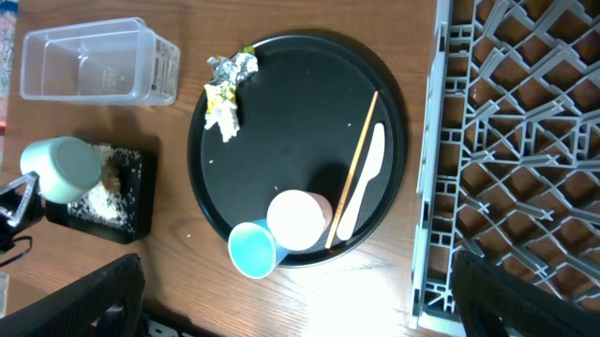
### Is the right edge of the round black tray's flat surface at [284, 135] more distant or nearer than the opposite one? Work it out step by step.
Normal (right, down, forward): x=-0.35, y=-0.01, z=-0.94
Result: Nearer

